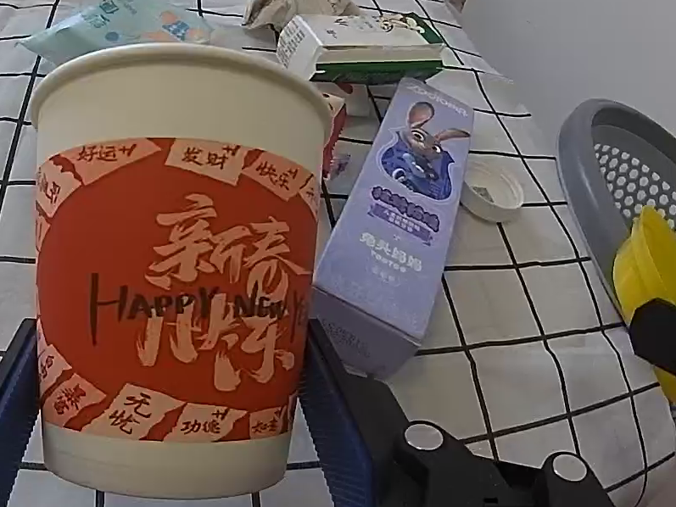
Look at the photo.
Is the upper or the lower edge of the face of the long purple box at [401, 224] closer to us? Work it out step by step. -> Normal (right, down, forward): x=0.33, y=-0.57, z=-0.75
Result: Lower
